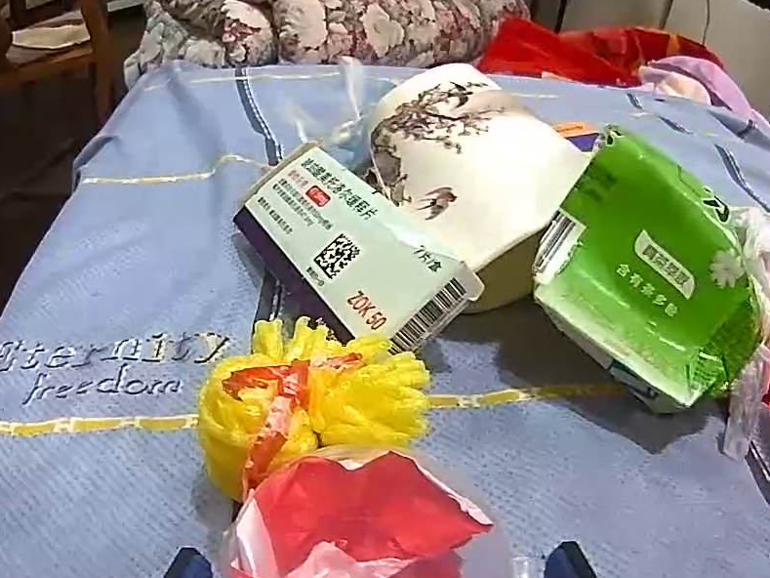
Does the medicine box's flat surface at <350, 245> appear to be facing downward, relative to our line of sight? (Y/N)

N

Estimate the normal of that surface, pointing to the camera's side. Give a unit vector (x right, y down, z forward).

x=-0.41, y=-0.56, z=-0.73

